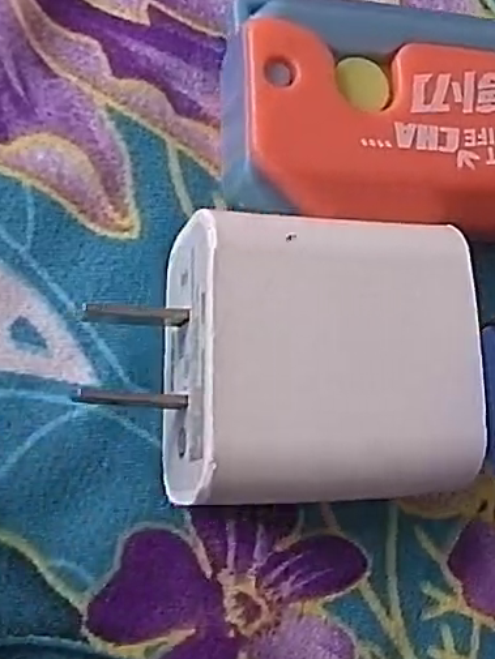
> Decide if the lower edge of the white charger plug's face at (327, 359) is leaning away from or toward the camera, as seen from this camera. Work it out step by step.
Normal (right, down, forward): x=0.28, y=-0.18, z=-0.94
Result: Toward the camera.
